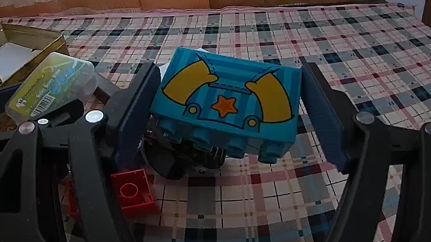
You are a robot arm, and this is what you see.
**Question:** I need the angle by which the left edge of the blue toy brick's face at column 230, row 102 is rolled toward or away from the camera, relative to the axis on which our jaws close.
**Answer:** 0 deg

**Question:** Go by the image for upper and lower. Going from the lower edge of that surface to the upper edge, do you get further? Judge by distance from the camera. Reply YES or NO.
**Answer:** YES

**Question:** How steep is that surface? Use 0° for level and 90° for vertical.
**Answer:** 22 deg

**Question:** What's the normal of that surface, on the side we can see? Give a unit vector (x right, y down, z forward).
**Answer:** x=-0.04, y=-0.36, z=-0.93

